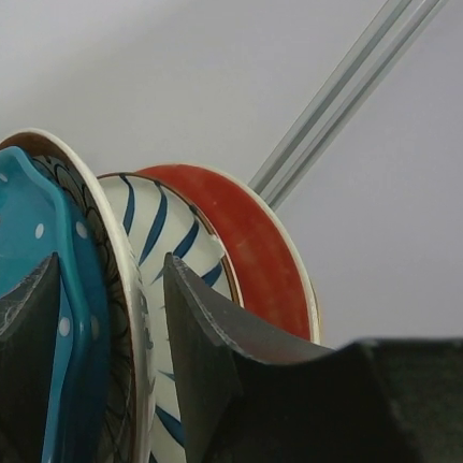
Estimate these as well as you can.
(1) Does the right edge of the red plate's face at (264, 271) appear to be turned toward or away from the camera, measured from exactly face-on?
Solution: toward
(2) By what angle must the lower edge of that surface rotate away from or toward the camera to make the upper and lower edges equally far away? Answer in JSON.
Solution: {"turn": "away", "degrees": 16}
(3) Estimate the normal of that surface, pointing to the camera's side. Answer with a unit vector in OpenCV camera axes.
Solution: (-0.56, -0.30, -0.77)
